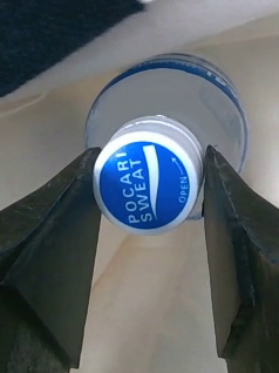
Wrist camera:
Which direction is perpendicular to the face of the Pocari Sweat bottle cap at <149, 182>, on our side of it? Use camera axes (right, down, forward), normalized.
[-0.14, 0.29, -0.95]
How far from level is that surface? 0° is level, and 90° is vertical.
8 deg
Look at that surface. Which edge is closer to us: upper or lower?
the upper edge
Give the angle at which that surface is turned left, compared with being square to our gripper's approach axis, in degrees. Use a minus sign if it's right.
6
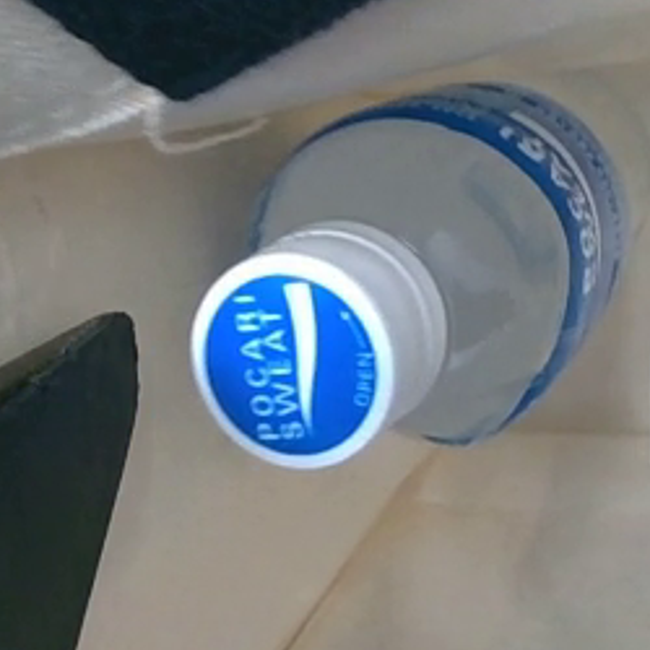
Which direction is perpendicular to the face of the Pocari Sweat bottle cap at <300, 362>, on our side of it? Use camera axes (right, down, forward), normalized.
[-0.35, 0.25, -0.90]
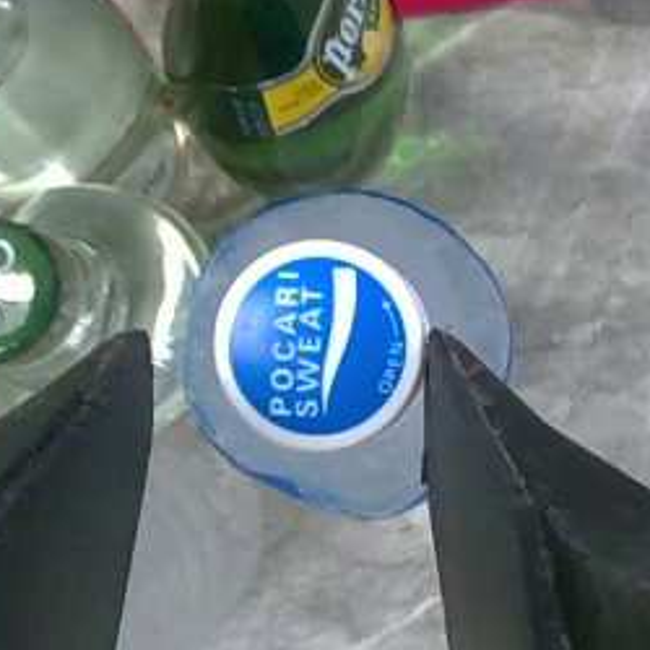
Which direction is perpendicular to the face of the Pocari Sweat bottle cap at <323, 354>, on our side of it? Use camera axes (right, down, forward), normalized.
[-0.08, 0.00, -1.00]
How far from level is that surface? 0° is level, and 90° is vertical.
3 deg
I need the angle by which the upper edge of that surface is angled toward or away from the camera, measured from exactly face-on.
toward the camera by 2 deg
